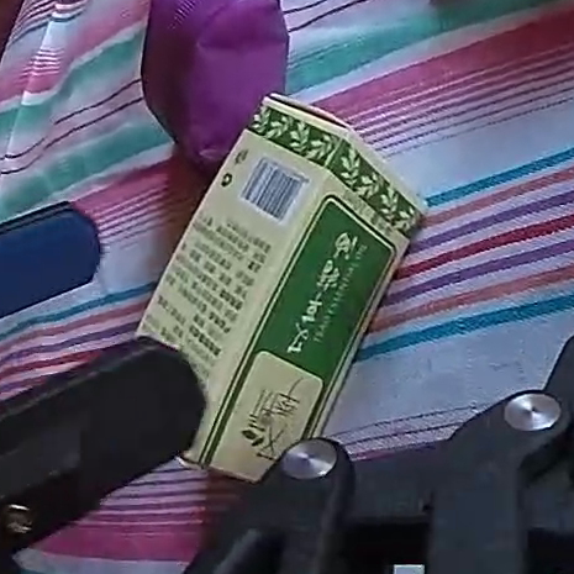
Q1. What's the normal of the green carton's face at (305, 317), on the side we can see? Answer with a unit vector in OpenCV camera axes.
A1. x=0.59, y=0.31, z=-0.74

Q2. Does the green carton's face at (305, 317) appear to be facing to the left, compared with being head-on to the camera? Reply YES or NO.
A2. NO

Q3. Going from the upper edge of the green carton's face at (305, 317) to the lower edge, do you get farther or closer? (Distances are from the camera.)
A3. Farther

